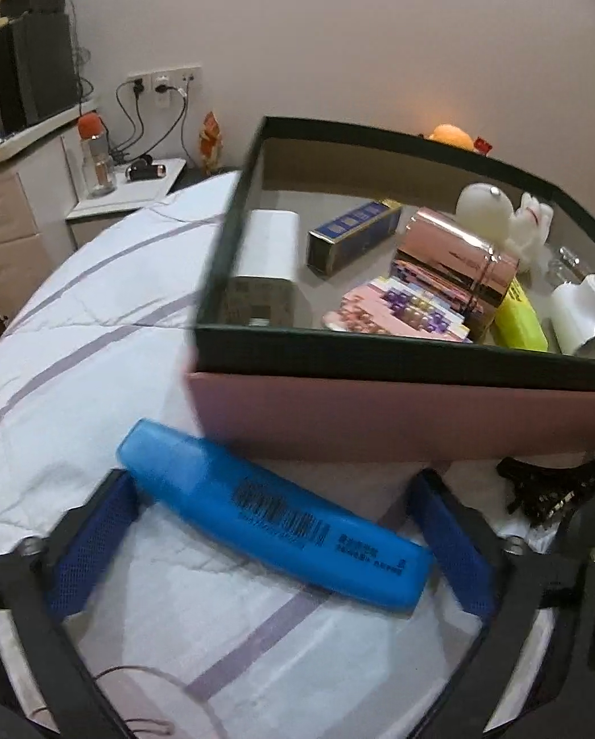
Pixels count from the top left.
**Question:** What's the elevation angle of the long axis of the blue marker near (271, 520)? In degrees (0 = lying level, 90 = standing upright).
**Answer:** 1°

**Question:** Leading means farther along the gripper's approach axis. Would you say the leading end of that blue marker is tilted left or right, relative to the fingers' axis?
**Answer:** Left

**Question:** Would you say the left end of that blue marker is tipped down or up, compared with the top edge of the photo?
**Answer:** Up

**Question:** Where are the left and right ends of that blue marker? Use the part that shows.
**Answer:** (125, 437) and (426, 583)

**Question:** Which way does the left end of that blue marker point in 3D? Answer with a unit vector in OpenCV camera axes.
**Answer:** (-0.91, -0.39, 0.16)

